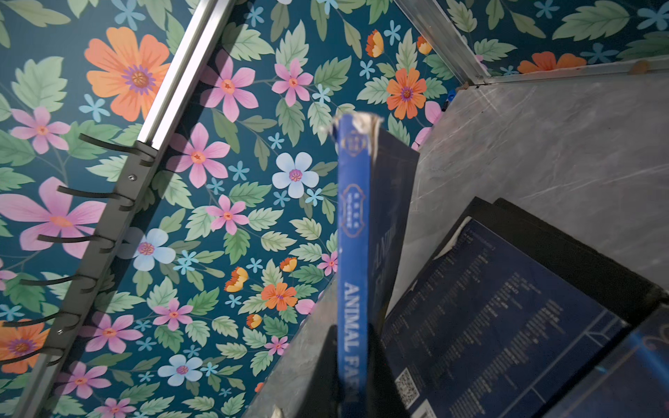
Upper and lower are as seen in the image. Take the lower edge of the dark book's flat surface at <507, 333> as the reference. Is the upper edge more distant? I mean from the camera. yes
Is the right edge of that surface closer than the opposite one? yes
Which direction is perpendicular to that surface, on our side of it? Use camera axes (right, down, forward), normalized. x=-0.81, y=-0.44, z=-0.38
